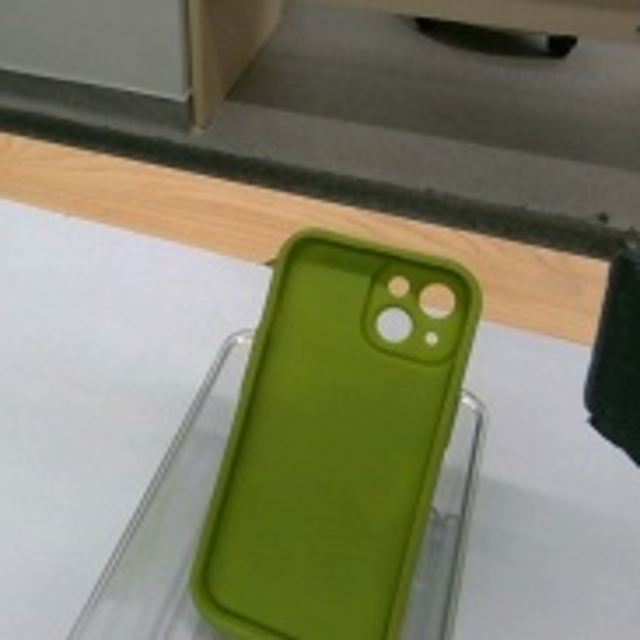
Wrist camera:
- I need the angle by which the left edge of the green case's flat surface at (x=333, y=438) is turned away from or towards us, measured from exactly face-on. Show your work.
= Normal (right, down, forward): (-0.09, -0.07, -0.99)
Result: 5° away from us
